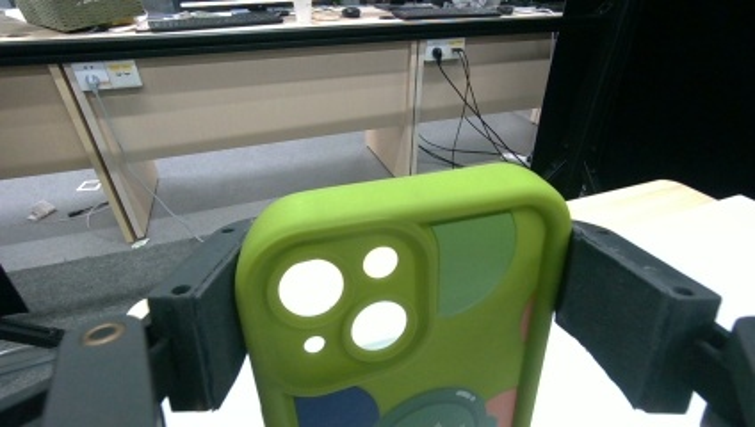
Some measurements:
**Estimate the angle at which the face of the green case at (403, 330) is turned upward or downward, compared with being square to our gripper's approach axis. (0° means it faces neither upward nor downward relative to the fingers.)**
2 deg down

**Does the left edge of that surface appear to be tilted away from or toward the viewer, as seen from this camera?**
Toward

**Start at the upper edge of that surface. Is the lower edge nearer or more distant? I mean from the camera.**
More distant

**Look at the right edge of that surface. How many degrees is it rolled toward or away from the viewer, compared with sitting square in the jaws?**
12 deg away

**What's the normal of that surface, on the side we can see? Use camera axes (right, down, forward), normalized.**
x=0.20, y=0.34, z=-0.92

